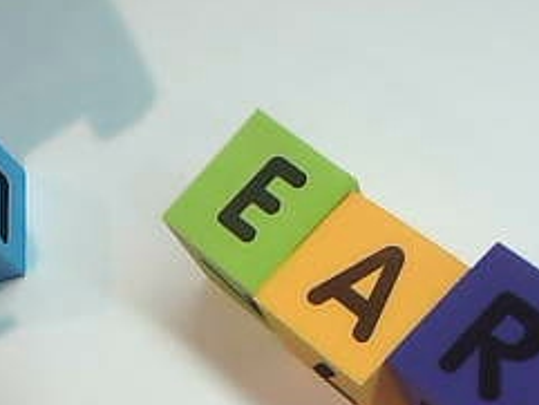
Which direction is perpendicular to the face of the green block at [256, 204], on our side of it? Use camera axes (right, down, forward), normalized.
[-0.28, -0.46, -0.84]

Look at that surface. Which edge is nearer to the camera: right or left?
Right.

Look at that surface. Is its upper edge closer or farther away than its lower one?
Farther away.

